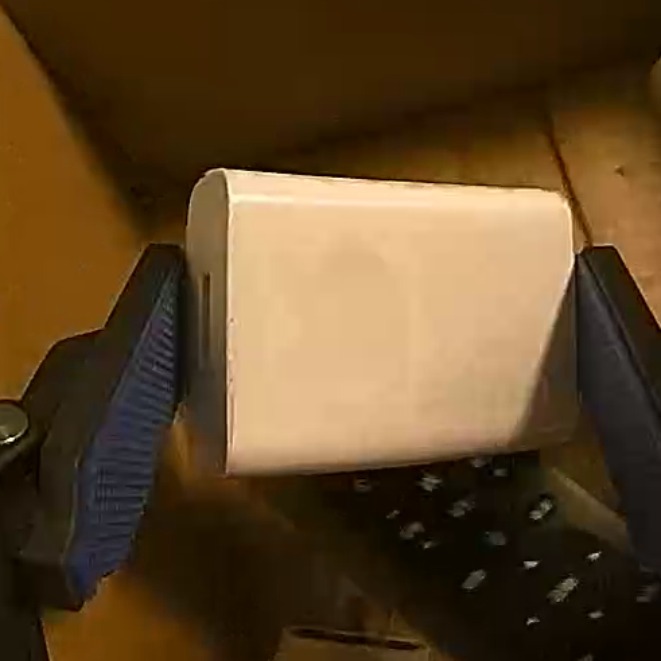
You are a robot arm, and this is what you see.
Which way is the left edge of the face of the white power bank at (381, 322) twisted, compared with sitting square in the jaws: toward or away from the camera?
toward
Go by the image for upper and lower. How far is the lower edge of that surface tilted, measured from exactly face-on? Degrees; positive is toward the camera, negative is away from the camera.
2
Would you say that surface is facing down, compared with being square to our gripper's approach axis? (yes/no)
no
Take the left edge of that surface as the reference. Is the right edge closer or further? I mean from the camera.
further
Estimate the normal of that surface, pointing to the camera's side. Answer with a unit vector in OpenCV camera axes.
(0.29, -0.01, -0.96)
